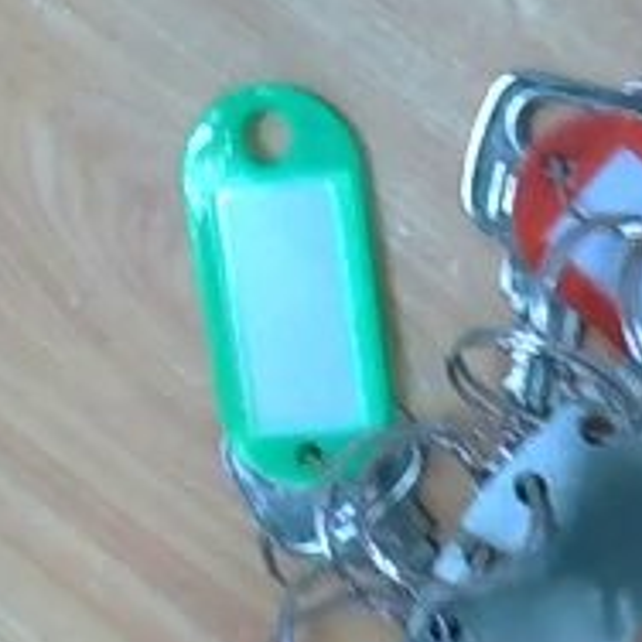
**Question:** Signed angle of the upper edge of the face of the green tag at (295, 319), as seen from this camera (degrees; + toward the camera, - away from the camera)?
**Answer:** 8

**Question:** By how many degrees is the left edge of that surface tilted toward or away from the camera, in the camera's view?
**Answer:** 18 degrees away

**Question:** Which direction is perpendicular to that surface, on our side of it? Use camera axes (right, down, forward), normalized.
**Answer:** (-0.30, 0.14, -0.95)

